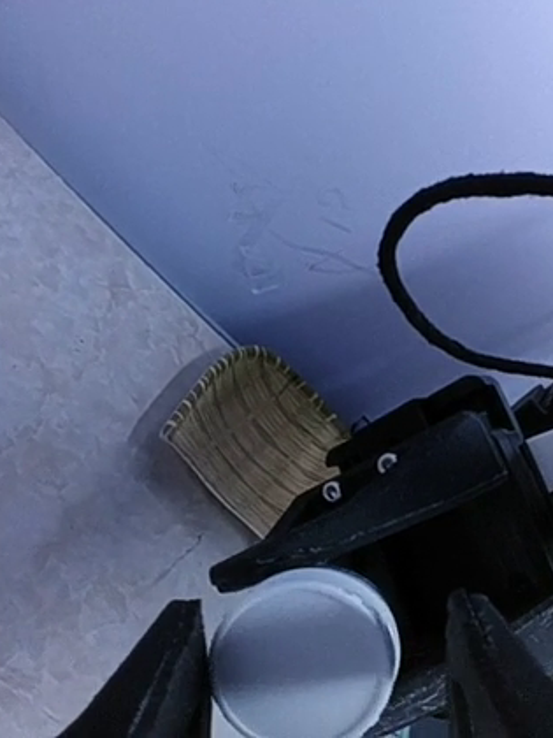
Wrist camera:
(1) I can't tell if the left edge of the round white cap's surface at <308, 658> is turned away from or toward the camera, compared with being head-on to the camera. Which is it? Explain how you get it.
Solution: Normal (right, down, forward): (-0.18, -0.25, -0.95)
Result: Away
